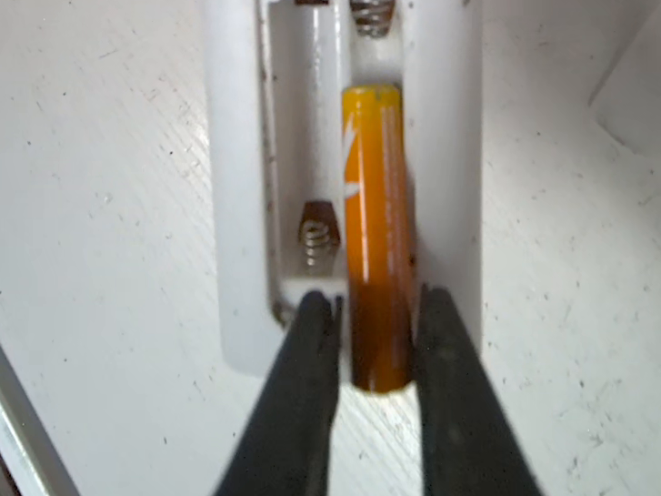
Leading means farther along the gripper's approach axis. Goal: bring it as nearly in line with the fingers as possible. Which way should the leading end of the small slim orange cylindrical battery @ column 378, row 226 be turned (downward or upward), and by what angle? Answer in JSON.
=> {"turn": "down", "degrees": 55}
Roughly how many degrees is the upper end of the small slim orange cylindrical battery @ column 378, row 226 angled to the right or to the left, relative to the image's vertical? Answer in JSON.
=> {"direction": "left", "degrees": 4}
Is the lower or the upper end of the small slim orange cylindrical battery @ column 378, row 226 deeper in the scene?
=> lower
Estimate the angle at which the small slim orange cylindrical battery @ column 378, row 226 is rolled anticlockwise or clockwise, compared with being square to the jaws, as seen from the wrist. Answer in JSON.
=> {"direction": "anticlockwise", "degrees": 4}
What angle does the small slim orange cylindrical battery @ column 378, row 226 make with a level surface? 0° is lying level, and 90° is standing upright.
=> 0°
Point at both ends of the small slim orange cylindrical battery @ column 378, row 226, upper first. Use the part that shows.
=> column 370, row 85 and column 388, row 391
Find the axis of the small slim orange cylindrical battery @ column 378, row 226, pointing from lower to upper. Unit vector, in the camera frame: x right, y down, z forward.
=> [-0.07, -0.97, -0.25]
